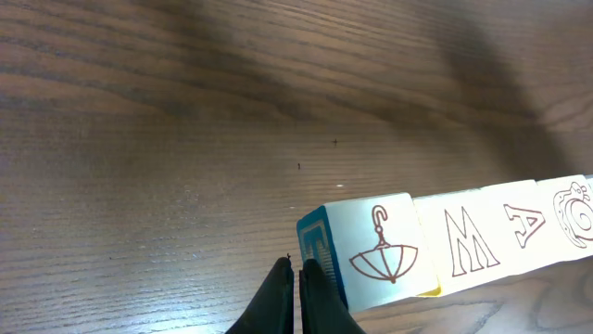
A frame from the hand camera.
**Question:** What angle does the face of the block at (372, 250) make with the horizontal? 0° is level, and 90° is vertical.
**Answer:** 18 degrees

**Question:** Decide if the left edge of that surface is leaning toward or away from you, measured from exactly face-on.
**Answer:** Toward

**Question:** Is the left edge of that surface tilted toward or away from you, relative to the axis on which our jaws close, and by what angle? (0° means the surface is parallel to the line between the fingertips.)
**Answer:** Toward by 15 degrees

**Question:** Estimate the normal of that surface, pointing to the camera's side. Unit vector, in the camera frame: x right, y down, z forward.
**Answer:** [0.25, -0.39, -0.88]

